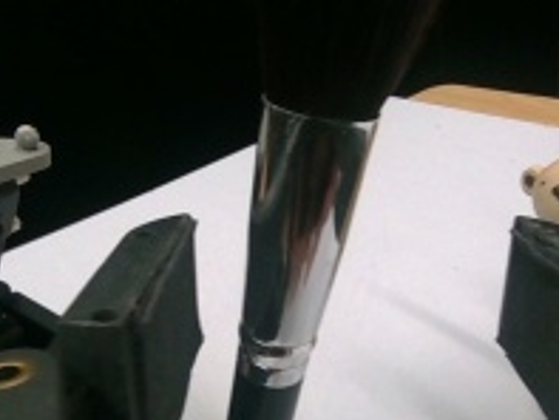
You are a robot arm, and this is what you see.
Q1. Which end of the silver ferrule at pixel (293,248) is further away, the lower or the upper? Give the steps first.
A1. Ends: lower (269,385); upper (317,110)
Axis, upper to lower (right, down, forward): (-0.13, 0.86, 0.49)
Result: The lower end.

